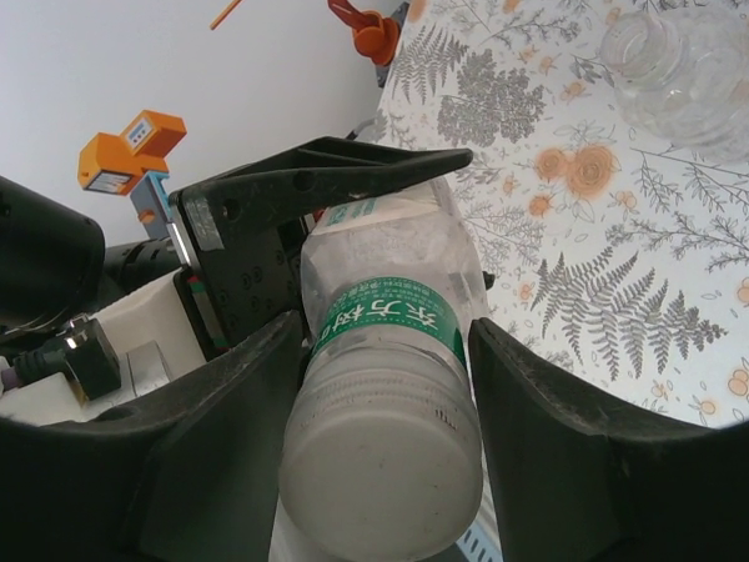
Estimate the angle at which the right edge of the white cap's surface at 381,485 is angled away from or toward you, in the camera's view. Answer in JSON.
{"direction": "toward", "degrees": 9}
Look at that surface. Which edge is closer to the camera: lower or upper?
Upper.
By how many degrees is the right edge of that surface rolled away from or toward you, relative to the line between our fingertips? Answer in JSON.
{"direction": "toward", "degrees": 5}
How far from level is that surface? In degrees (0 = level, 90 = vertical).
53 degrees.
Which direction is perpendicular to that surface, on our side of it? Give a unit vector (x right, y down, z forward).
[-0.13, 0.33, -0.93]
